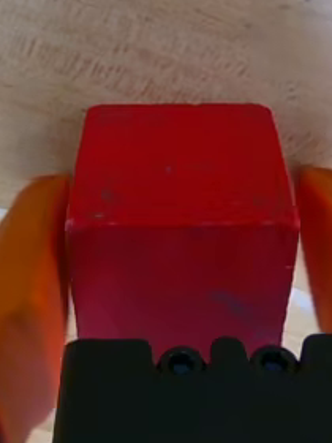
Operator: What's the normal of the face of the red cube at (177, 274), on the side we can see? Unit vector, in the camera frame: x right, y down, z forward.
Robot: (0.02, 0.61, -0.79)
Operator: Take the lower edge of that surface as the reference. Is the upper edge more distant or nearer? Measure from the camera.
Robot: nearer
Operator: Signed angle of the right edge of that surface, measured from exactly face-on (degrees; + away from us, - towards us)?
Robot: 2
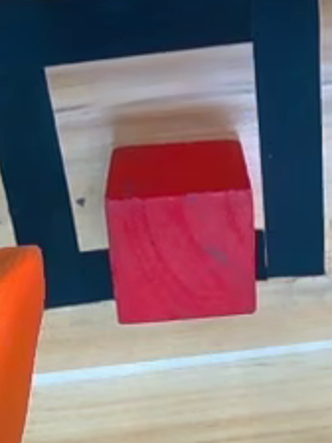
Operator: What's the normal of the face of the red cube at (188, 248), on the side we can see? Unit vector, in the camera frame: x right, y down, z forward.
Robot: (0.02, 0.43, -0.90)
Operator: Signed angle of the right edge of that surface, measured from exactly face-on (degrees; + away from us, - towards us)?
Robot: 3
